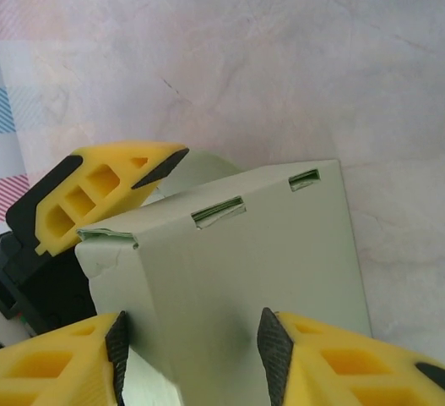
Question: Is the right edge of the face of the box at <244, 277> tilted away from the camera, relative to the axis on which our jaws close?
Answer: yes

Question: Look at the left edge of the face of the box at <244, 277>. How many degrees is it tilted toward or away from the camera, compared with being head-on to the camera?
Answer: 45 degrees toward

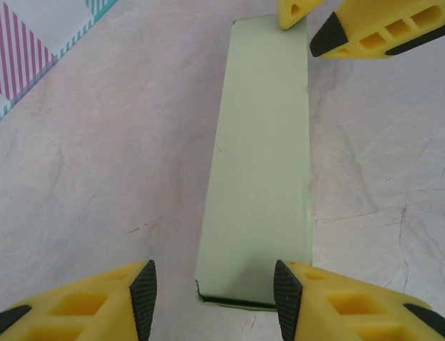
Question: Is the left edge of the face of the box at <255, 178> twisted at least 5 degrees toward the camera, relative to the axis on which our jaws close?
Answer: no

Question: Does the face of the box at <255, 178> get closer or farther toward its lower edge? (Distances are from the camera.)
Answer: closer

